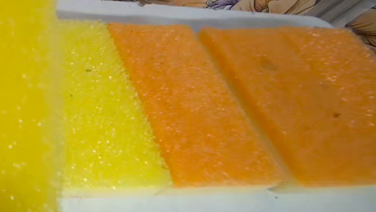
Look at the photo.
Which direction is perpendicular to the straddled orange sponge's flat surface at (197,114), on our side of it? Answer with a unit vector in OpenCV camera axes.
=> [0.62, -0.52, -0.59]
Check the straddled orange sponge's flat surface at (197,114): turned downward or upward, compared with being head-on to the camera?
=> upward
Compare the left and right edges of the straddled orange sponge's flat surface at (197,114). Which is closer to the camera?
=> the left edge
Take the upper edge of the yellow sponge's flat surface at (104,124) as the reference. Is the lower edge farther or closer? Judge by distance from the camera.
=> closer
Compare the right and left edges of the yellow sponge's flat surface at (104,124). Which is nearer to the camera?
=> the left edge
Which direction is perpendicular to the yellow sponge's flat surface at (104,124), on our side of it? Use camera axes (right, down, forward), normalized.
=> [0.61, -0.50, -0.61]
